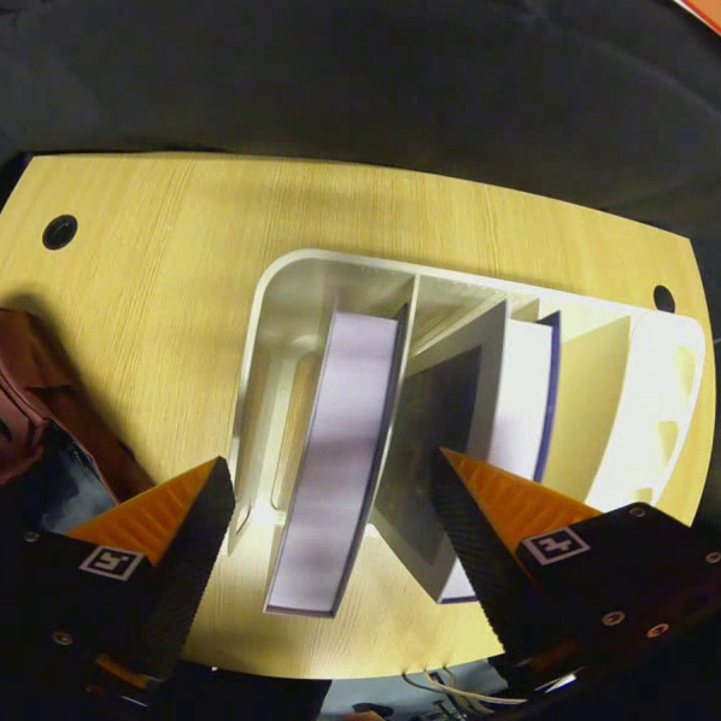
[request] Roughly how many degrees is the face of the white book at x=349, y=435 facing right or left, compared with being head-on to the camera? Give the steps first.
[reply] Normal (right, down, forward): [0.14, -0.16, -0.98]
Result: Right by 6 degrees
